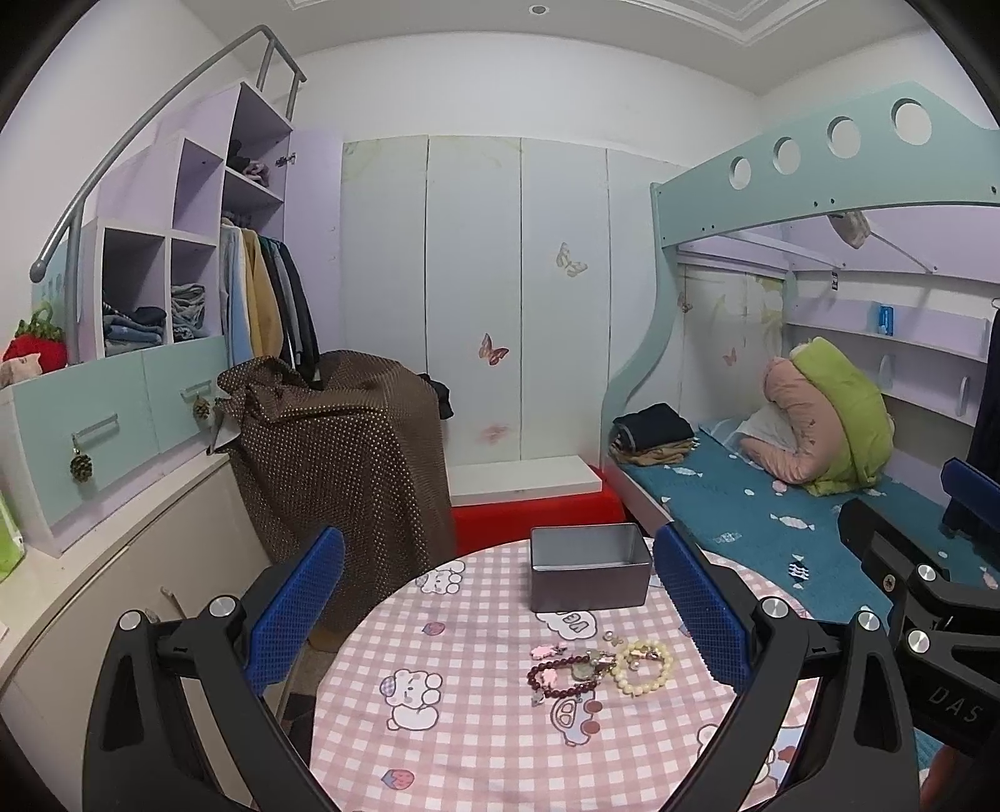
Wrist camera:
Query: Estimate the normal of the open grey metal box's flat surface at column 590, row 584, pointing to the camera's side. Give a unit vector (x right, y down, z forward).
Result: x=-0.06, y=0.23, z=-0.97
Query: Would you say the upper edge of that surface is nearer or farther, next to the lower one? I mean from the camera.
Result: nearer
